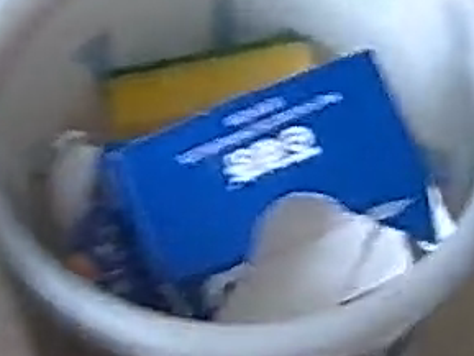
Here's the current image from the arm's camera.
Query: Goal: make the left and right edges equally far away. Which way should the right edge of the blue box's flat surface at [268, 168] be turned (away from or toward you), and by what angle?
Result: 0°.
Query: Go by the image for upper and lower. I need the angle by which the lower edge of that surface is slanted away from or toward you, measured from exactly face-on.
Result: Toward me by 11°.
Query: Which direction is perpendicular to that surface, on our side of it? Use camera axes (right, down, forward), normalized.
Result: x=-0.03, y=-0.18, z=-0.98
